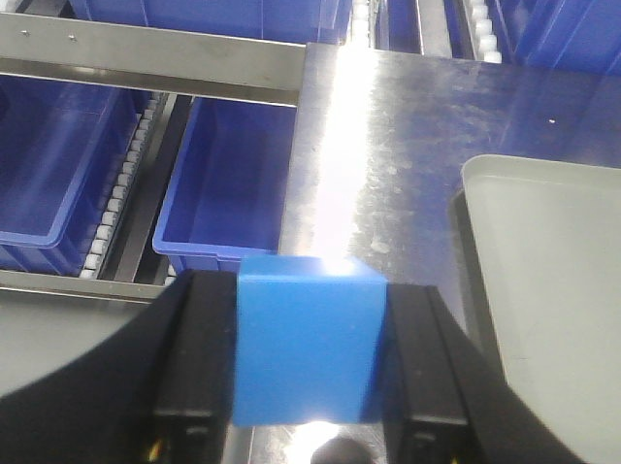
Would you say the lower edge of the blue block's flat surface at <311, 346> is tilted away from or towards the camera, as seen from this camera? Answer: away from the camera
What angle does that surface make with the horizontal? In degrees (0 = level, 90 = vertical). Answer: 61°
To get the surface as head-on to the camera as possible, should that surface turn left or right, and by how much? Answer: turn it 9° left
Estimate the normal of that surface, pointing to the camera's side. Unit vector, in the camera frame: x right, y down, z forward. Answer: [0.13, 0.35, -0.93]
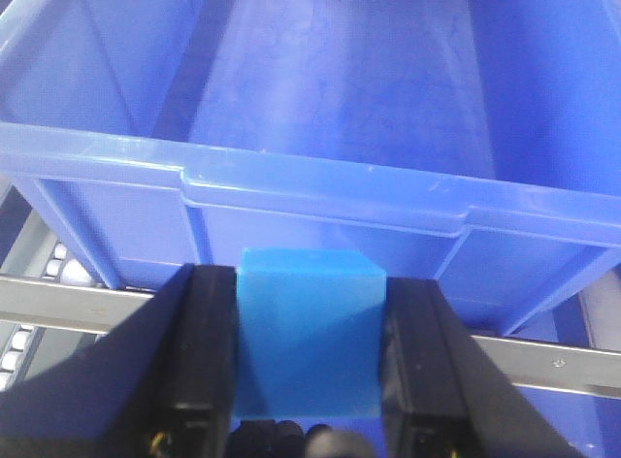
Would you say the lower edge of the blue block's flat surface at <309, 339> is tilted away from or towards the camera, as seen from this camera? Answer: away from the camera
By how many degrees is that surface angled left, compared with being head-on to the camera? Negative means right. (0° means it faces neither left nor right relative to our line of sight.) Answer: -4
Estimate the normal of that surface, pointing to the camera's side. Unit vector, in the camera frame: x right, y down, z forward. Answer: [0.07, 0.25, -0.96]
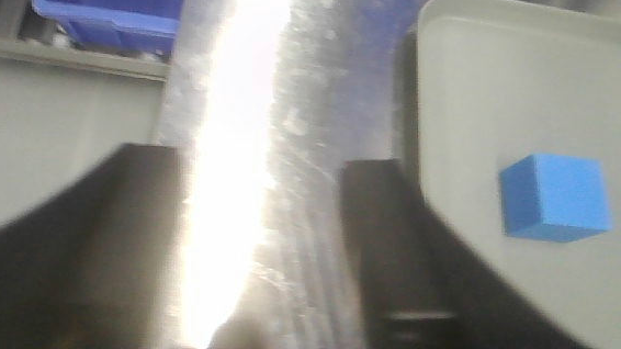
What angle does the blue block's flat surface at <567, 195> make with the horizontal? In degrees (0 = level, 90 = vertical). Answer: 3°
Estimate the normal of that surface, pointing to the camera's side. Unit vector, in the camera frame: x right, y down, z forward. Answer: [0.18, -0.24, -0.95]
